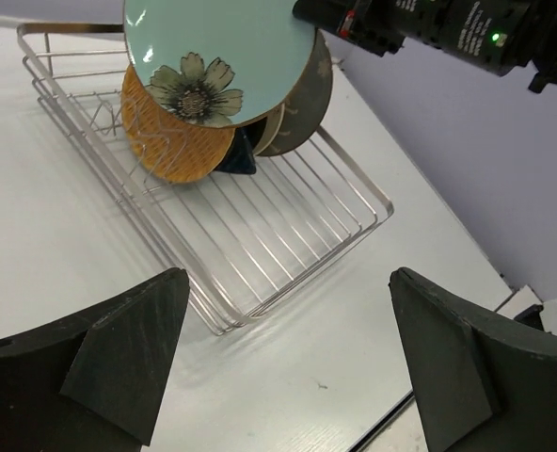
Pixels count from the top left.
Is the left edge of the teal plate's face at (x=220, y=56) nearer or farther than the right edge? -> farther
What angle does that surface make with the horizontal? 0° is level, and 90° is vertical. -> 55°
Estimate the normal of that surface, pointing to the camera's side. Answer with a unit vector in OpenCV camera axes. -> x=-0.11, y=0.16, z=-0.98
